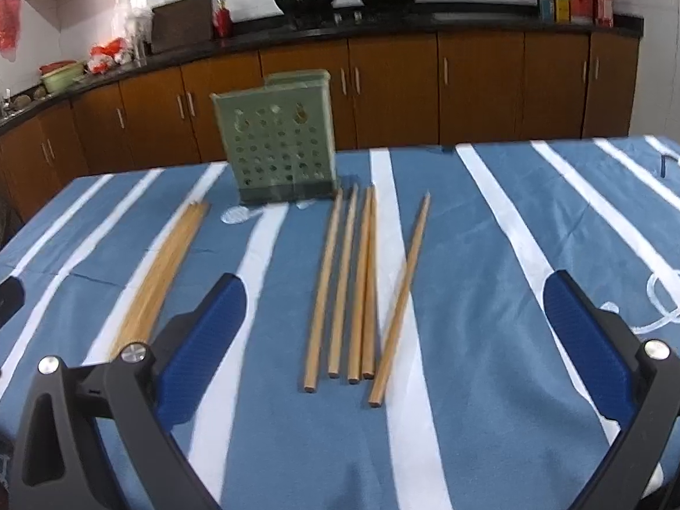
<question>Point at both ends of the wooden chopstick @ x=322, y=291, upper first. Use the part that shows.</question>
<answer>x=339, y=190 and x=308, y=392</answer>
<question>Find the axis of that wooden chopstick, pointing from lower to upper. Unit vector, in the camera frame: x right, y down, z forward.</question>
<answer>x=0.08, y=-0.65, z=0.76</answer>
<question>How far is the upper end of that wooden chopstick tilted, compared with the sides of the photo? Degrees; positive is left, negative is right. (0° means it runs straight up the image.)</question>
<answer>-9</answer>
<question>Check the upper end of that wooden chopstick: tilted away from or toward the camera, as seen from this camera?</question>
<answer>Away.</answer>
